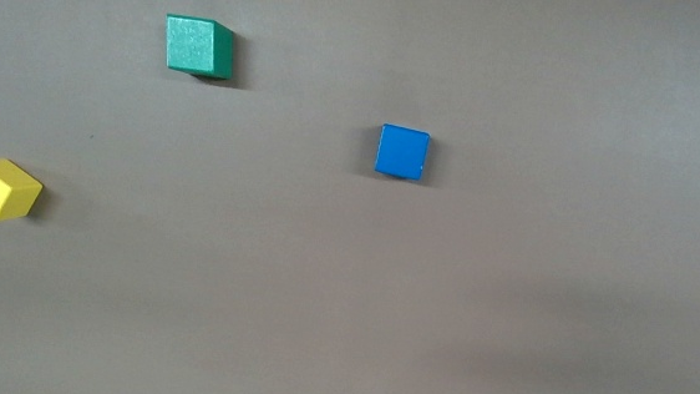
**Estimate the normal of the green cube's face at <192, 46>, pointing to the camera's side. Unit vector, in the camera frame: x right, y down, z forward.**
x=-0.16, y=0.10, z=-0.98

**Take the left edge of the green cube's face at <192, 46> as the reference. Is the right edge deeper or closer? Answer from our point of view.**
closer

